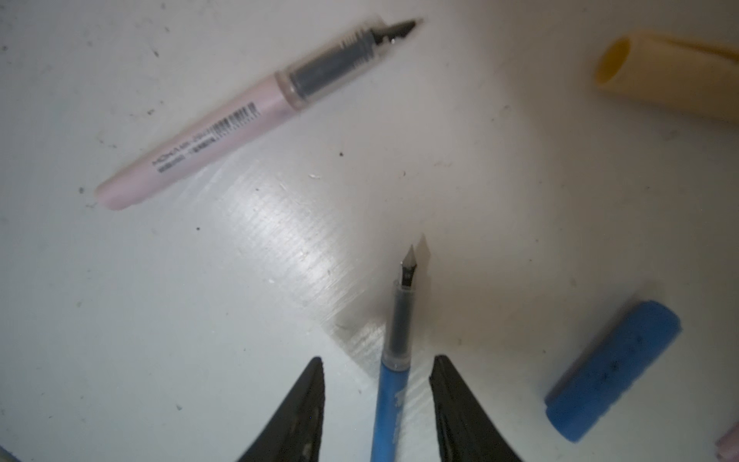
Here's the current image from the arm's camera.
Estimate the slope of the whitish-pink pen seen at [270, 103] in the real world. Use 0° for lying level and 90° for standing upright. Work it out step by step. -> Ends: right [415, 15]; left [101, 205]
Axis, left to right (right, down, forward): [0.89, -0.43, -0.15]
Up: [-0.09, 0.27, -0.96]
Result: 3 degrees
